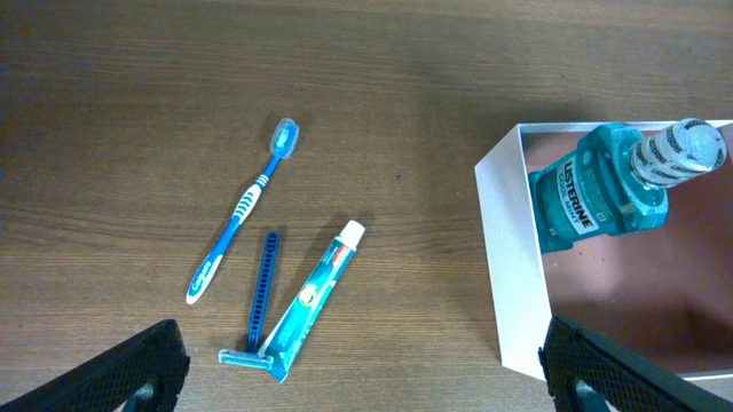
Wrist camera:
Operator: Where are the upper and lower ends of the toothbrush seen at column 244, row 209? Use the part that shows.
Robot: column 297, row 123 and column 186, row 303
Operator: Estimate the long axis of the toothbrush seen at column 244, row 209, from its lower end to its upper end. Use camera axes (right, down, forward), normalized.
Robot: [0.44, -0.85, 0.27]
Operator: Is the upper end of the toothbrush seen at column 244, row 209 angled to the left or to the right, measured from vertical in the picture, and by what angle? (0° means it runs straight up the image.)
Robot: 32° right.
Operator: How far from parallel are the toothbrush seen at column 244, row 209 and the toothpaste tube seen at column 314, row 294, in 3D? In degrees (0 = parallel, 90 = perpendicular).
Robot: 6°.
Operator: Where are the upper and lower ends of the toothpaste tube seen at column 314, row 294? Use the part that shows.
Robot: column 357, row 222 and column 266, row 373
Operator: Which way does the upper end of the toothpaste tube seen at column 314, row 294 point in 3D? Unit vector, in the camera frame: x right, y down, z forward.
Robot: [0.51, -0.84, 0.19]
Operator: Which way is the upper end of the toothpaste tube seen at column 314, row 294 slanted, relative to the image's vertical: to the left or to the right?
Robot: Right.
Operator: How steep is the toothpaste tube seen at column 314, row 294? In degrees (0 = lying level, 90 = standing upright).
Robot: 5°.
